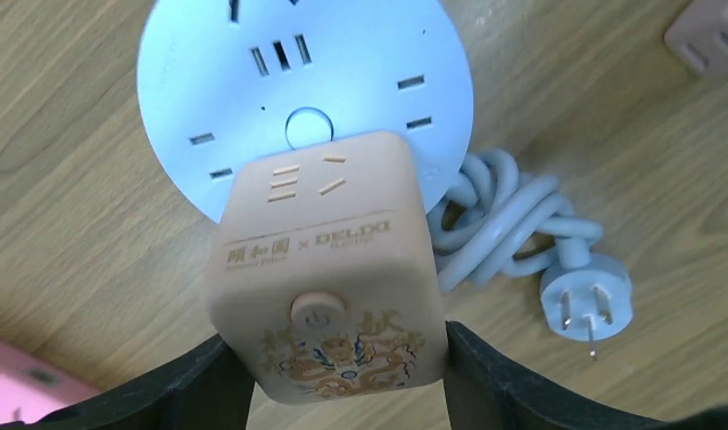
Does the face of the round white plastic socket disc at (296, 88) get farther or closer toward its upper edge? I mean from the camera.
closer
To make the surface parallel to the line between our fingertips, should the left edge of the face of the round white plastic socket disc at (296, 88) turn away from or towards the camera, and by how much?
turn it 2 degrees away from the camera
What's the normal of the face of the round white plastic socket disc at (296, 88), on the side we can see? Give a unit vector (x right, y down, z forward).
x=0.04, y=0.54, z=-0.84
